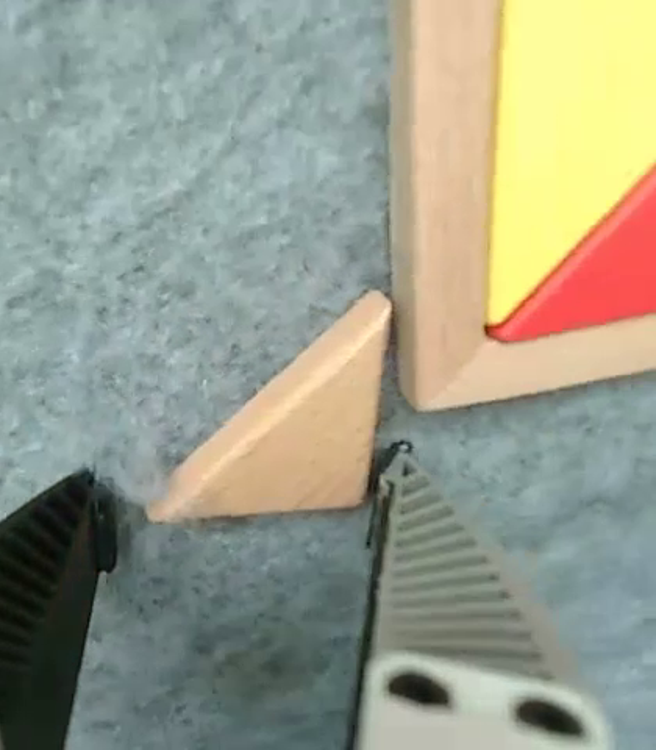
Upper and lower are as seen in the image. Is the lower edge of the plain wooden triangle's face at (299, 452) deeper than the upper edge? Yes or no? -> Yes.
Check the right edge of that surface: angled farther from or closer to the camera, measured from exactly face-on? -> Farther from the camera.
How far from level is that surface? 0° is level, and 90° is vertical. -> 3°.
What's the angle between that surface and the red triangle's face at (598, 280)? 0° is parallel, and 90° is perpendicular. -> 1°.
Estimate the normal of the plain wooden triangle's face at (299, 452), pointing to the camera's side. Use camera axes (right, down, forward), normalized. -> (0.23, 0.48, -0.85)
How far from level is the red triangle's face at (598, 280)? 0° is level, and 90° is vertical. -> 3°.
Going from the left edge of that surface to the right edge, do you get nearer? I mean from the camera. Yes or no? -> No.
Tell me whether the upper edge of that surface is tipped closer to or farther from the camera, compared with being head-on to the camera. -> Closer to the camera.
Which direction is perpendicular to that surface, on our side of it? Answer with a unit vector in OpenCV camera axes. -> (0.25, 0.48, -0.84)
